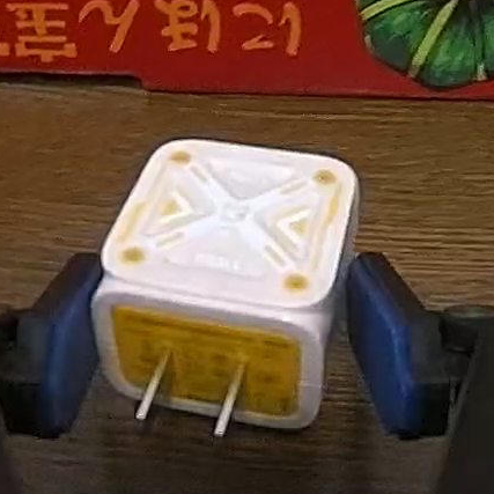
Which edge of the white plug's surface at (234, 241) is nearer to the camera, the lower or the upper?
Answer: lower
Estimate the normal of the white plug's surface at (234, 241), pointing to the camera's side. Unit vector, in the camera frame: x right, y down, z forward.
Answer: x=-0.02, y=-0.69, z=-0.72
